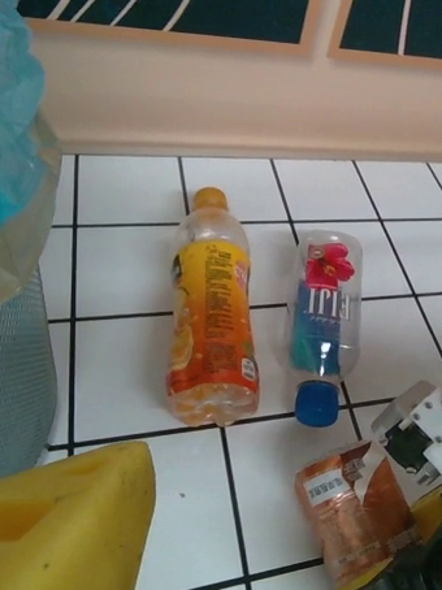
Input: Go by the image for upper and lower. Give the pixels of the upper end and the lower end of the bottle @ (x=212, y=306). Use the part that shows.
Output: (x=209, y=187) and (x=215, y=426)
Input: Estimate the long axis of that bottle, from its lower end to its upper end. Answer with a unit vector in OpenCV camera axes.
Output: (-0.03, -0.80, 0.59)
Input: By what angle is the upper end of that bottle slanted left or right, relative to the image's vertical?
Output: 1° left.
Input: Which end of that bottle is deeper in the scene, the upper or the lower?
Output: Upper.
